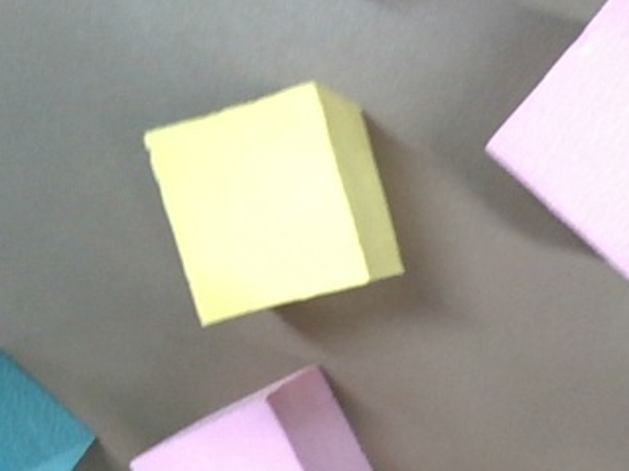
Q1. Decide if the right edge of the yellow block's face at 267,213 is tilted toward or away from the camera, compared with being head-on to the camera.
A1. toward

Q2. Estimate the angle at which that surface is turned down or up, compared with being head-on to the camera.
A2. 0°

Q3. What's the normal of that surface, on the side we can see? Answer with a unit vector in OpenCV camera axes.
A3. [-0.28, 0.03, -0.96]

